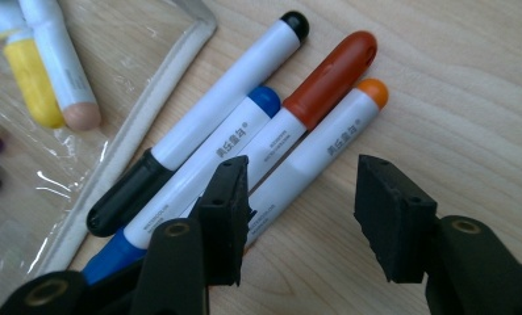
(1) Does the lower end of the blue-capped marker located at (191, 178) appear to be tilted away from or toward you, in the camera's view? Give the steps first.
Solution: Ends: lower (91, 284); upper (273, 91)
Axis, upper to lower (right, down, forward): [-0.69, 0.72, 0.08]
Result: away
